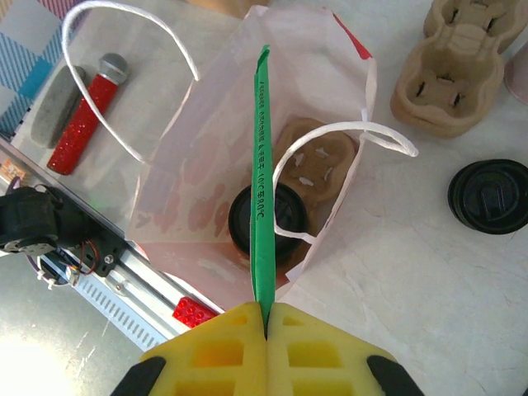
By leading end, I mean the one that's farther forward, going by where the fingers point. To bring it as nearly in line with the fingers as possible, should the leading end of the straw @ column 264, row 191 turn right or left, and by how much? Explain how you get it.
Ends: upper column 262, row 45; lower column 265, row 334
Axis, lower to upper (right, down, forward): (-0.01, -0.69, 0.72)
Fingers: (-0.01, -0.44, 0.90)
Result: 0°.
